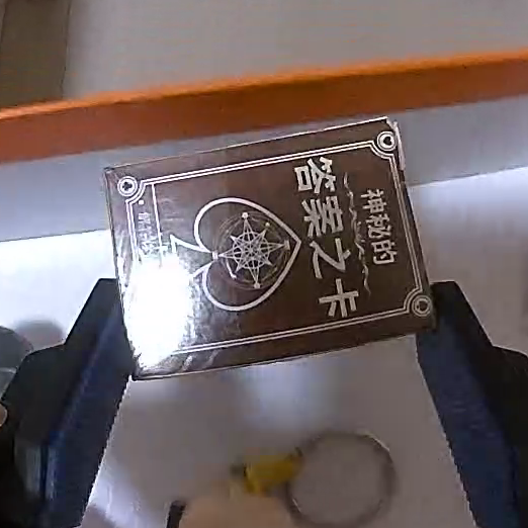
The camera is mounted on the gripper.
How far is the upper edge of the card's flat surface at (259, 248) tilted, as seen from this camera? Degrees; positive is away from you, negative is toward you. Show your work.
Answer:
Normal (right, down, forward): (-0.03, -0.05, -1.00)
Result: 4
